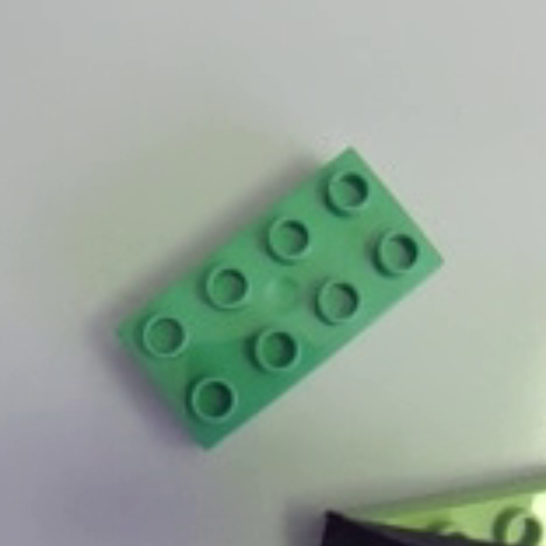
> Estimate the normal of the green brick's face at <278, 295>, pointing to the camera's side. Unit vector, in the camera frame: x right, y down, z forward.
[0.05, -0.17, -0.98]
